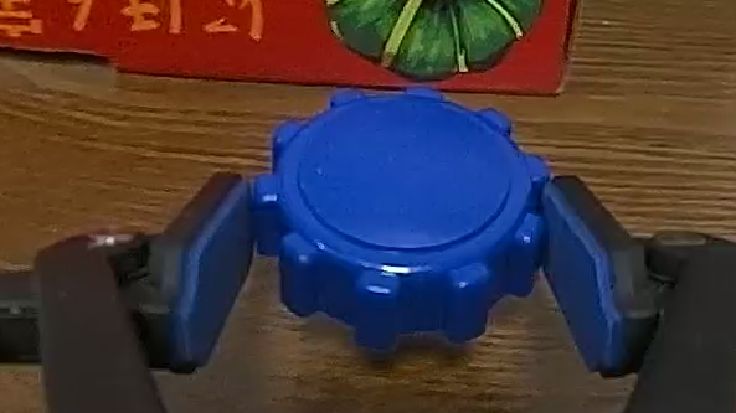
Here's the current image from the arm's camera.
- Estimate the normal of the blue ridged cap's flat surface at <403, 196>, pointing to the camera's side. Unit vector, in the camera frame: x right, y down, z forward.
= x=0.04, y=-0.64, z=-0.77
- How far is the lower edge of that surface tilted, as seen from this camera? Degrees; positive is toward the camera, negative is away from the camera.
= 41
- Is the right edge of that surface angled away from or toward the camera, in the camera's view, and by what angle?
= 5 degrees away from the camera.
